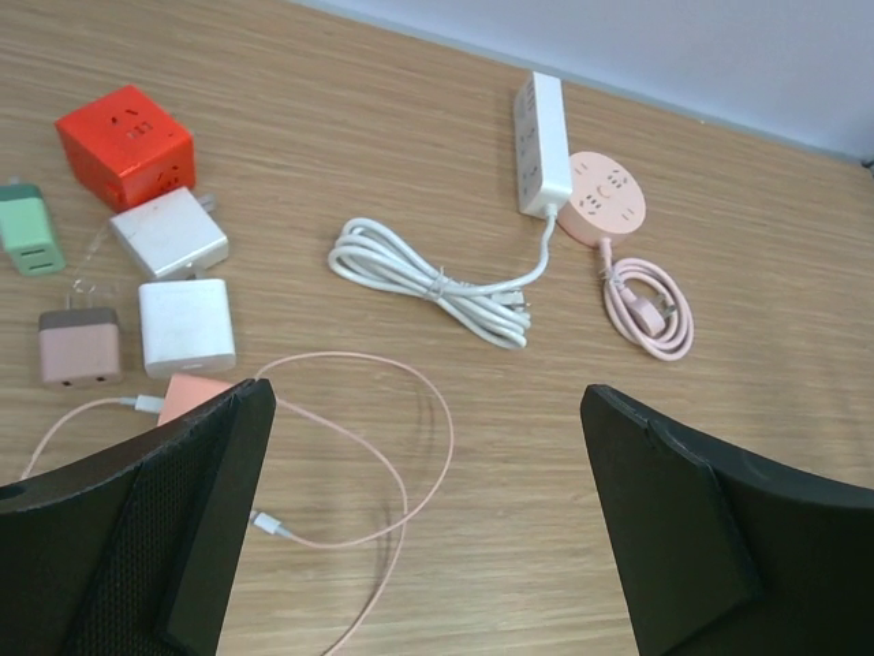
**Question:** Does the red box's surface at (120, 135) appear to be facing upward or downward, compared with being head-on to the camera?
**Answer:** up

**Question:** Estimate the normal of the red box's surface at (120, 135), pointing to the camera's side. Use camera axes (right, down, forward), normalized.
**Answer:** [0.38, -0.35, -0.86]

